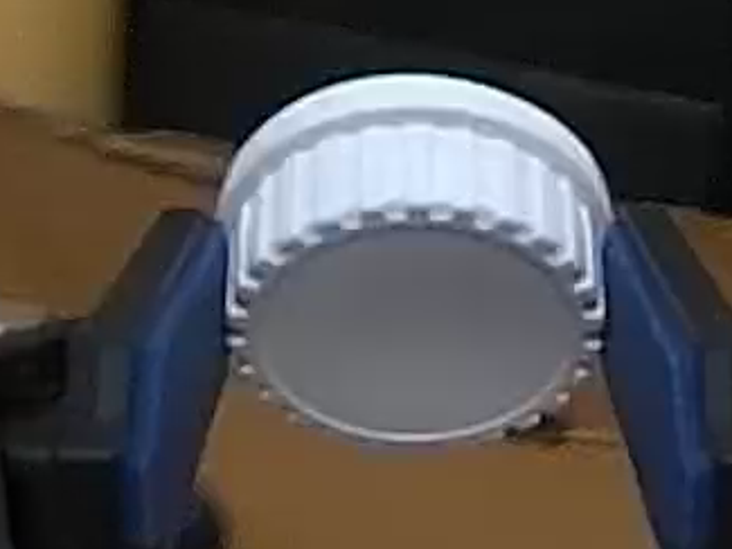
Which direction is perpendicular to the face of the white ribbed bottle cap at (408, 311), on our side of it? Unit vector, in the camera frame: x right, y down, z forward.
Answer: [0.00, 0.56, -0.83]
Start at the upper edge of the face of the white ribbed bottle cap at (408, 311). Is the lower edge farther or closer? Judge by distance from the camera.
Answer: farther
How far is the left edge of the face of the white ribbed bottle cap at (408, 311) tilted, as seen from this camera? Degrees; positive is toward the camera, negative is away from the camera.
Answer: 2
